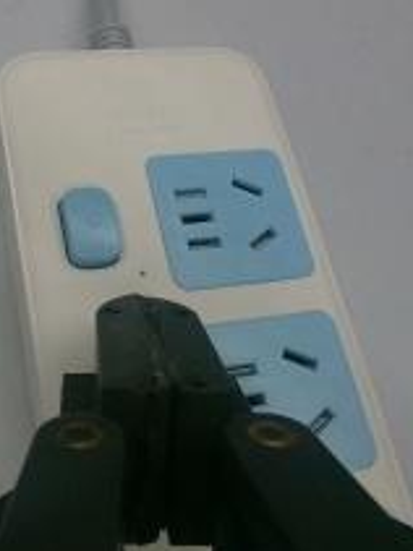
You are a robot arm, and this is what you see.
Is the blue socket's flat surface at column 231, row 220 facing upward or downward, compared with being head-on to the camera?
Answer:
upward
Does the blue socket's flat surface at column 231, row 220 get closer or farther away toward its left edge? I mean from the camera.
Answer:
closer
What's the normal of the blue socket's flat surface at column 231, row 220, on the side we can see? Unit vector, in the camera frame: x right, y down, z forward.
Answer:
(0.32, -0.41, -0.85)
